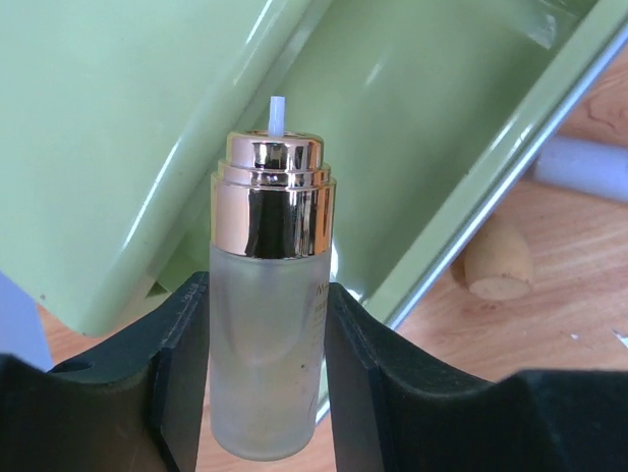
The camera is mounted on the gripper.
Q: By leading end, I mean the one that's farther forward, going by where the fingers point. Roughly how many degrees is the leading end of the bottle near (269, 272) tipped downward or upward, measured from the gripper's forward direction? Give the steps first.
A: Ends: upper (284, 97); lower (254, 460)
Axis, lower to upper (right, down, forward): (0.09, -0.98, -0.15)
Fingers: (-0.04, -0.77, 0.63)
Result: 49 degrees up
